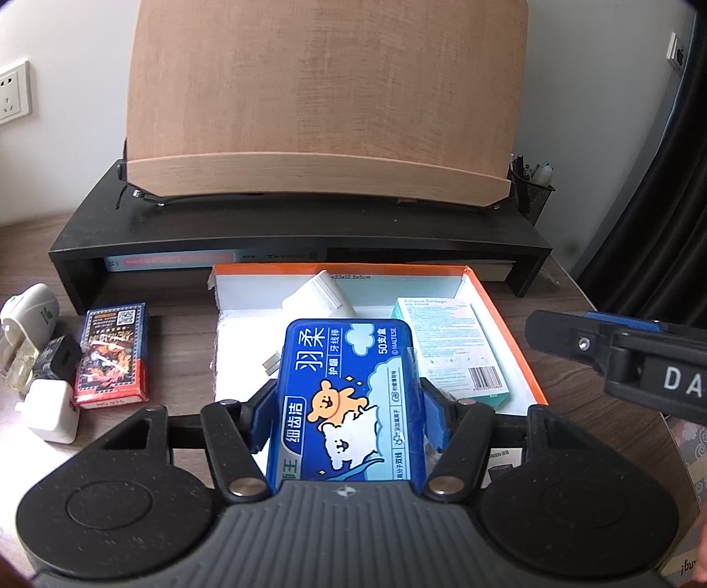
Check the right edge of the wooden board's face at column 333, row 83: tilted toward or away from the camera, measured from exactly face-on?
Away.
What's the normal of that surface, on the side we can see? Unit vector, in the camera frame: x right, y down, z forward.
(0.26, 0.48, -0.84)
